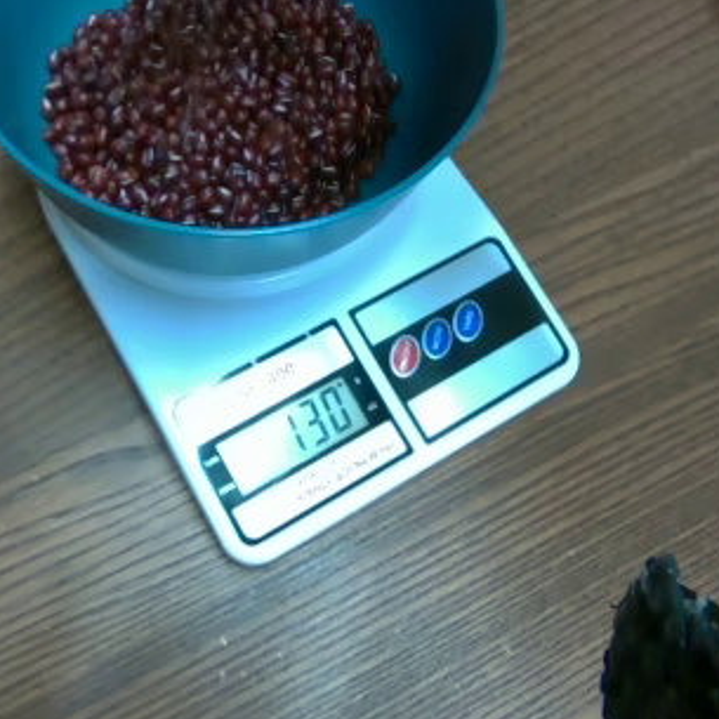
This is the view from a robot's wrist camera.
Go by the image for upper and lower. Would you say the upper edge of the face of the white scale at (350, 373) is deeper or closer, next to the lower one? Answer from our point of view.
deeper
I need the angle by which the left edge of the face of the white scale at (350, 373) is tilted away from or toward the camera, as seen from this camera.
13° toward
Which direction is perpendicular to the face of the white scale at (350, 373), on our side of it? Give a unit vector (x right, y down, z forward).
(0.22, -0.23, -0.95)
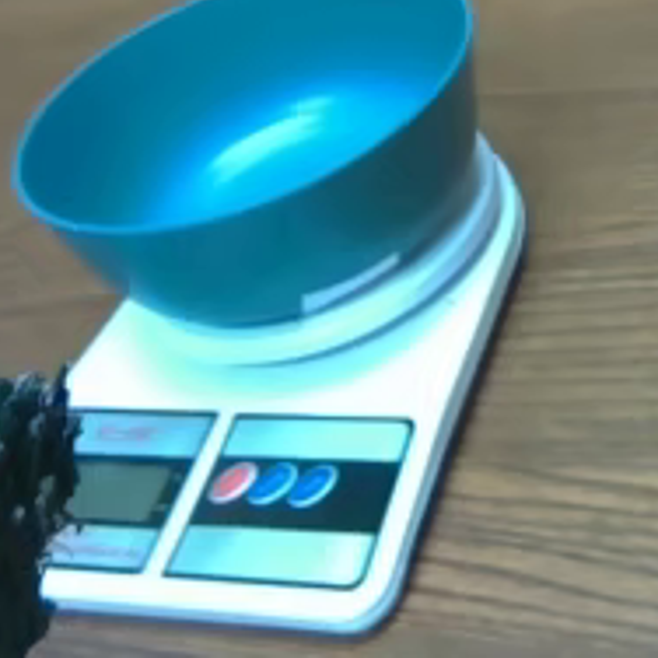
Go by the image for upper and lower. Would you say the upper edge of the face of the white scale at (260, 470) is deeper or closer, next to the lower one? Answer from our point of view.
deeper
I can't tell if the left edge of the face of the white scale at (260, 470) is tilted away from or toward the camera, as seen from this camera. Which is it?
away
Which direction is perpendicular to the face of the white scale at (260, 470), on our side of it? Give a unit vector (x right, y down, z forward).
(-0.37, -0.62, -0.69)
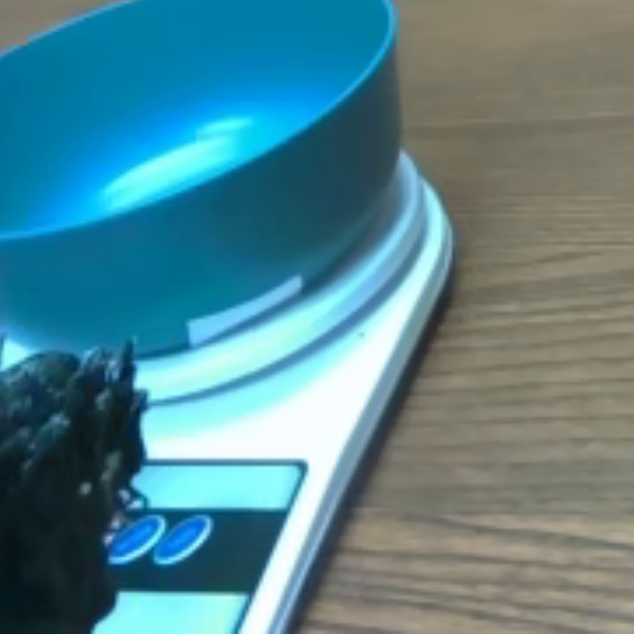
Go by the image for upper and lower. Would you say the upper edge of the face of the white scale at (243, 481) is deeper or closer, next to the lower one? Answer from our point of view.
deeper
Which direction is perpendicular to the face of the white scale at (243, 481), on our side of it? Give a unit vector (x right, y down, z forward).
(-0.33, -0.69, -0.65)
